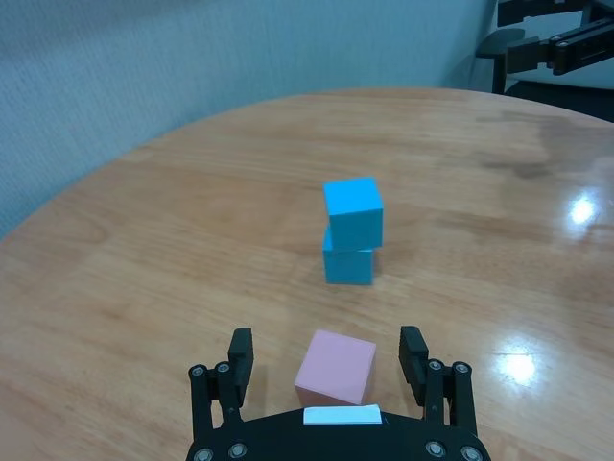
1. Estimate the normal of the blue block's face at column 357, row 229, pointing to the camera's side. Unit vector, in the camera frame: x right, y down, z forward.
[0.07, 0.65, -0.76]
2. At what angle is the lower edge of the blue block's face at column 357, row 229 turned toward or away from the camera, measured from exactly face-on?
away from the camera by 41 degrees
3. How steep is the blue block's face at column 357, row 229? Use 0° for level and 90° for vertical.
90 degrees
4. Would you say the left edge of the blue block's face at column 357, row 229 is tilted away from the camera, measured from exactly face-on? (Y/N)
N
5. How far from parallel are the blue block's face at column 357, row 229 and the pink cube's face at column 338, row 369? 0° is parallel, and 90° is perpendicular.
90 degrees
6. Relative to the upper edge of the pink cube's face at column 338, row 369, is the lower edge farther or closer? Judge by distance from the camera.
closer
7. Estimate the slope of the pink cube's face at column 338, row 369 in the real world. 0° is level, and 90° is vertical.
0 degrees
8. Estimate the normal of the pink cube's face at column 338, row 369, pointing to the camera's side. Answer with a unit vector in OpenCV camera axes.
[-0.12, -0.75, -0.65]
